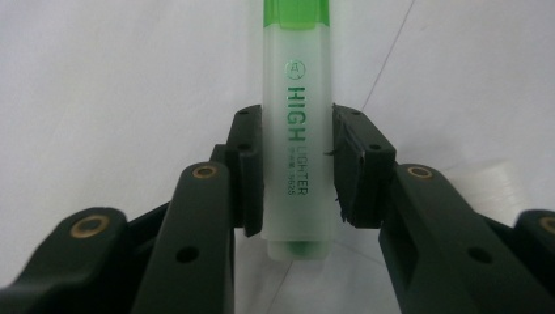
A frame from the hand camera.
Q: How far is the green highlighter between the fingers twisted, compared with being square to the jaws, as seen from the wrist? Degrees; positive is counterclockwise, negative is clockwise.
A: -3
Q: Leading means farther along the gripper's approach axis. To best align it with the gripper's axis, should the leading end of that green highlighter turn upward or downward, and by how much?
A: Turn it downward by 70 degrees
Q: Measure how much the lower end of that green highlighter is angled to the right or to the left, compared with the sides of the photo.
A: To the left by 2 degrees
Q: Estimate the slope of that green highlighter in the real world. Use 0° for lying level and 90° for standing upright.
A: 2 degrees
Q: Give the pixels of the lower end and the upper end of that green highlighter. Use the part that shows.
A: 291,259 and 301,0
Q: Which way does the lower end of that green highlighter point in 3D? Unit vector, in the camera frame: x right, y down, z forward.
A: (-0.04, 1.00, -0.04)
